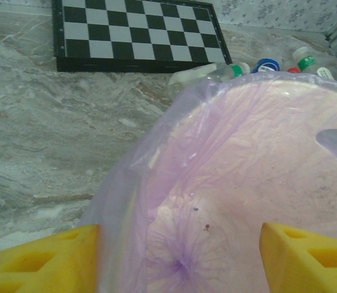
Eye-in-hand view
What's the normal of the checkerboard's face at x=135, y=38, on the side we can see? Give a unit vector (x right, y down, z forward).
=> x=0.27, y=-0.36, z=-0.90
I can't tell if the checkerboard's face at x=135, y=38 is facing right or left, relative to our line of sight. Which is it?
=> right
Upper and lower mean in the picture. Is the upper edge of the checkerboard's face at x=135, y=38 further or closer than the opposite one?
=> further
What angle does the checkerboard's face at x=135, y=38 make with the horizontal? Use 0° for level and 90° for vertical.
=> 1°
